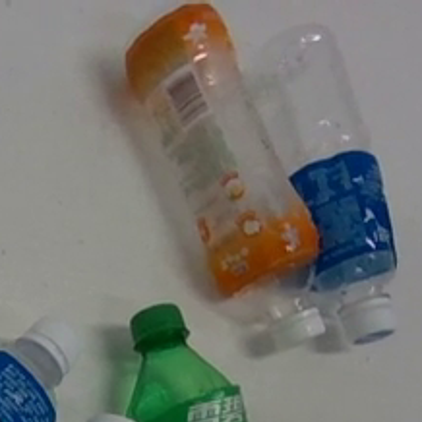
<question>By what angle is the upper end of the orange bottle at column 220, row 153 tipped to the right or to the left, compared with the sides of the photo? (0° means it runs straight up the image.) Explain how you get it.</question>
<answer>Ends: upper column 165, row 15; lower column 270, row 281
Result: 21° left</answer>
